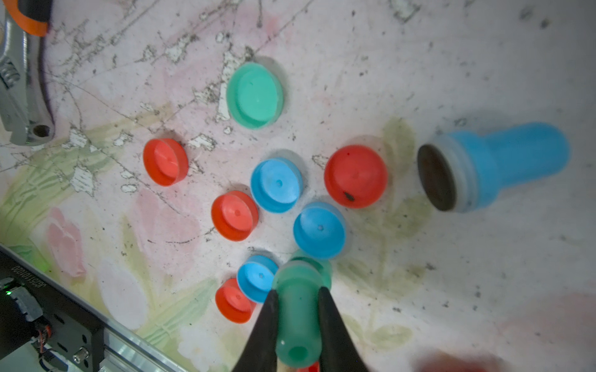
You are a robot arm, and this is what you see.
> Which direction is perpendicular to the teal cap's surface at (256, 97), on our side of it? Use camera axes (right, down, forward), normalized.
x=-0.30, y=0.35, z=-0.89
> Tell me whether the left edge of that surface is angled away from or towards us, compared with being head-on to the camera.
Away
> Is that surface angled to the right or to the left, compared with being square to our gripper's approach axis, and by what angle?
18 deg left
